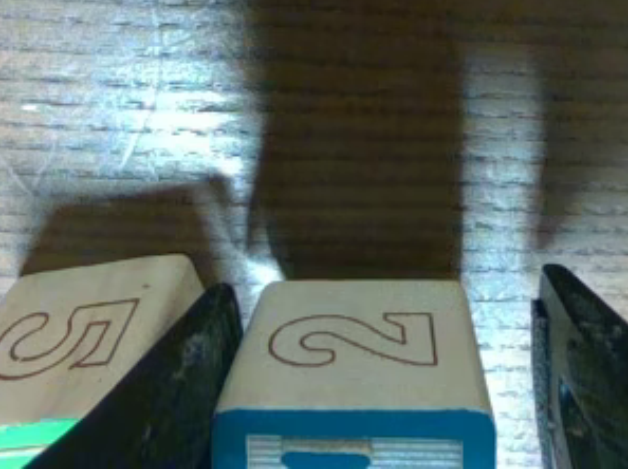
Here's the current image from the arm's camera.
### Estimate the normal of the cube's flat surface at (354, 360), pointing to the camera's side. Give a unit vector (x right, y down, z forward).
(-0.06, -0.89, -0.45)

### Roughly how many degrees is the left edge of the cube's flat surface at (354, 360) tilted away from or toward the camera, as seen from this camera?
4 degrees away

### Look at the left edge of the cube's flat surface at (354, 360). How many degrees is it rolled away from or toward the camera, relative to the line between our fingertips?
2 degrees away

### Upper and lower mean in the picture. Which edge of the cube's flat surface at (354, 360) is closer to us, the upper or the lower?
lower

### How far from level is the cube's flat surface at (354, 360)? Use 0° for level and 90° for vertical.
81 degrees

